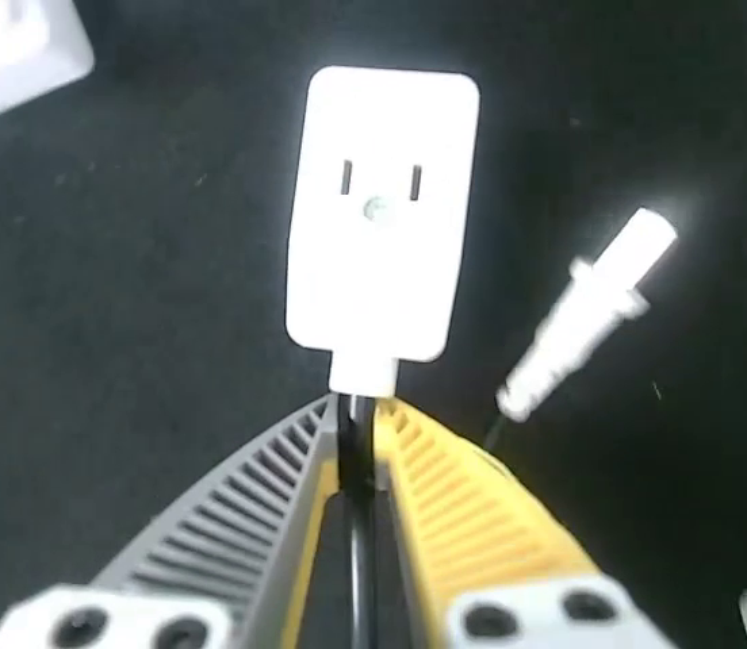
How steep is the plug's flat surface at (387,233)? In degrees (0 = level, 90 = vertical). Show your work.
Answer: Normal (right, down, forward): x=0.03, y=0.09, z=-1.00
Up: x=-0.04, y=0.16, z=-0.99
Result: 6°
